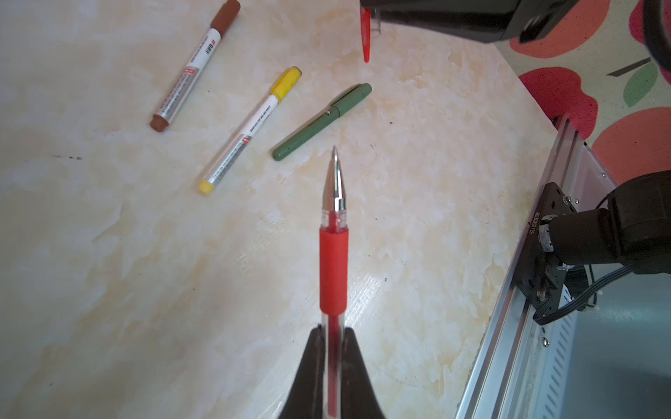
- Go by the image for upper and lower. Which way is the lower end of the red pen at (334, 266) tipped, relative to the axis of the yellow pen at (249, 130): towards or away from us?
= Away.
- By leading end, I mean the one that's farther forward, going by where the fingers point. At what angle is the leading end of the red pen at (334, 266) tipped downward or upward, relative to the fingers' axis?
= 72 deg up.
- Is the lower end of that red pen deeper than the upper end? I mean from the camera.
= Yes.
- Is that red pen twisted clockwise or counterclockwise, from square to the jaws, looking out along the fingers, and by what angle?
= 1 deg CW.
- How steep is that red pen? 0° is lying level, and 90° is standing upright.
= 23 deg.
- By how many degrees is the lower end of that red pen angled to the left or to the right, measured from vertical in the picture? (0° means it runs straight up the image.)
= 1 deg left.
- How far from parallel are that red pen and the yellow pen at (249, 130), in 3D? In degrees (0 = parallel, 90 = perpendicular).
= 42 deg.
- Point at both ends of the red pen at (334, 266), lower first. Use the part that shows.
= (330, 418) and (336, 146)
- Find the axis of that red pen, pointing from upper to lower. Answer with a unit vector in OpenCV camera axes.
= (-0.02, 0.99, 0.16)
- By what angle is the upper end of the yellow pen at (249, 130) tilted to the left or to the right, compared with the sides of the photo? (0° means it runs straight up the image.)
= 38 deg right.
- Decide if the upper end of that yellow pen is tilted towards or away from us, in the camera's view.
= Away.
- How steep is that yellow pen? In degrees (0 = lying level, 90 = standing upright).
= 0 deg.
